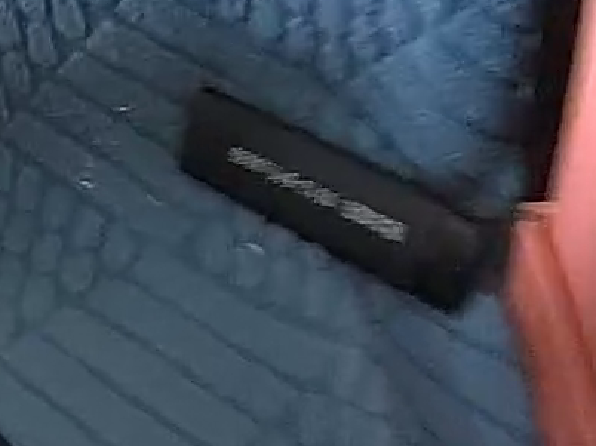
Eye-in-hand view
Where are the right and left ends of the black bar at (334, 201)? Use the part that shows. (483, 283) and (181, 123)
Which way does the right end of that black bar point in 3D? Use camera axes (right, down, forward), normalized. (0.85, 0.44, -0.28)
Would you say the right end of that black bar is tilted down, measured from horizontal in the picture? yep
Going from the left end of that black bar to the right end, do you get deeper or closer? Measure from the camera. closer
